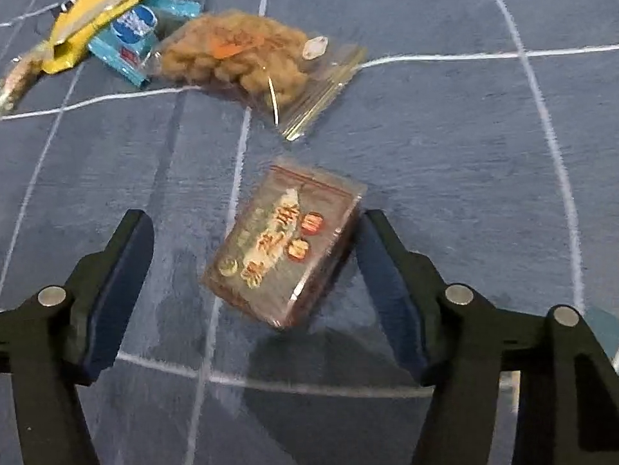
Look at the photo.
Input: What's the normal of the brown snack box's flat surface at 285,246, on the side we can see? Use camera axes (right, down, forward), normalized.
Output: x=-0.17, y=-0.26, z=-0.95
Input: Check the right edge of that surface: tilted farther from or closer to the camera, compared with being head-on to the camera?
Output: Closer to the camera
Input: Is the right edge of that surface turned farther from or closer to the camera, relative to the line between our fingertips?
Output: Closer to the camera
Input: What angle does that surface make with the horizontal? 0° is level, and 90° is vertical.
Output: 3°
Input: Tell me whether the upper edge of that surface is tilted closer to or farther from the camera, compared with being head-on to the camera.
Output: Farther from the camera
